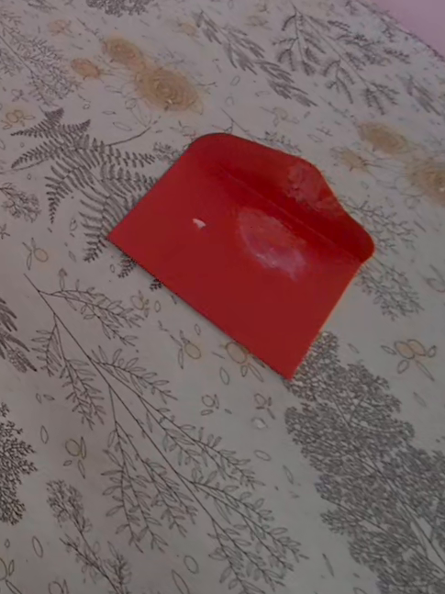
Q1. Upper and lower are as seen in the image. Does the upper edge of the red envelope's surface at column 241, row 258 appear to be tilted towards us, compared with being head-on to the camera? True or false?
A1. False

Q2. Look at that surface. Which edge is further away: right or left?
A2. Right

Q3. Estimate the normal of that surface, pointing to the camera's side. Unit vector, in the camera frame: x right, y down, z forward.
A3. (0.53, -0.49, -0.69)

